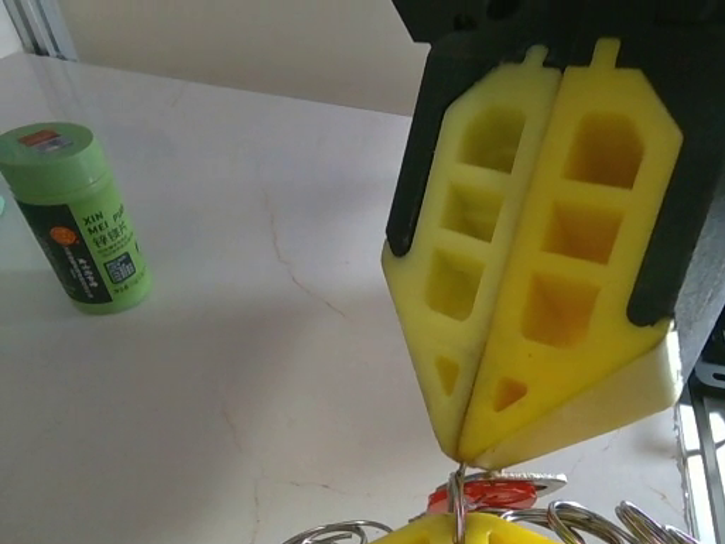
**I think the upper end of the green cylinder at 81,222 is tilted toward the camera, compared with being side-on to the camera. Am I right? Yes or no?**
yes

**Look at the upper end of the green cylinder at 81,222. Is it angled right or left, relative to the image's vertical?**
left

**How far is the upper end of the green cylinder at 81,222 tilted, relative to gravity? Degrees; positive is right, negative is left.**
0

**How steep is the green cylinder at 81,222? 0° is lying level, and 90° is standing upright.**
88 degrees

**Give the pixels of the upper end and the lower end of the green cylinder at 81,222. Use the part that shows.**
37,124 and 120,310

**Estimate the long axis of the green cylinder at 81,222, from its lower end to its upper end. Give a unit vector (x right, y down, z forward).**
x=-0.03, y=-0.79, z=-0.61

